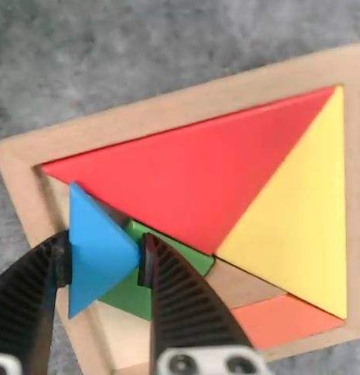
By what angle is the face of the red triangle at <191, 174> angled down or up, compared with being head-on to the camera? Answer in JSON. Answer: {"direction": "down", "degrees": 19}
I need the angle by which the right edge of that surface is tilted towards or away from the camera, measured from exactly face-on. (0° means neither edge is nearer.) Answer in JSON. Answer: {"direction": "away", "degrees": 19}
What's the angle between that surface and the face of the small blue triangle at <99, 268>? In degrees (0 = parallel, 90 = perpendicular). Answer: 7 degrees
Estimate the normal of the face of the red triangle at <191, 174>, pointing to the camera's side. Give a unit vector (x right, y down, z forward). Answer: (0.27, 0.35, -0.90)
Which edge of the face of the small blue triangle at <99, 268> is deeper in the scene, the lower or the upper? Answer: lower
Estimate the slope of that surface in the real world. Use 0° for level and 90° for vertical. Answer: 7 degrees
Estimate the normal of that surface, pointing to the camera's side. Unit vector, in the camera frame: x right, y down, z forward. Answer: (0.16, 0.38, -0.91)
